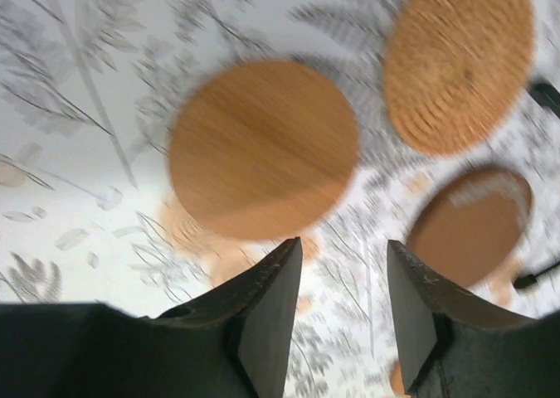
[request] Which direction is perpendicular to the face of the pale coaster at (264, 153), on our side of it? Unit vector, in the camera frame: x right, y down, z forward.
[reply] [0.23, 0.45, -0.86]
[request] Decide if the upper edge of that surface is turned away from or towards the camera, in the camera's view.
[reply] Towards
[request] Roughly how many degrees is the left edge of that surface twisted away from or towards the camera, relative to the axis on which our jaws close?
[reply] Towards by 23°
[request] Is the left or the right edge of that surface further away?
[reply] Right
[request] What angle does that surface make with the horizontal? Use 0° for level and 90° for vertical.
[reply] 2°
